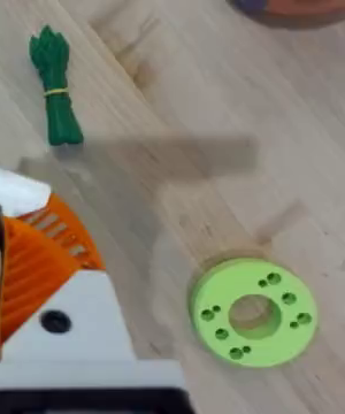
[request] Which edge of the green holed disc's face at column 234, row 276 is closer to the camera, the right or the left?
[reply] The left edge.
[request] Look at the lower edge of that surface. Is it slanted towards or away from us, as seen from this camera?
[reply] Away from us.
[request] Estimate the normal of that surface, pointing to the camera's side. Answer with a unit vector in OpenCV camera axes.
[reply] (0.18, 0.17, -0.97)
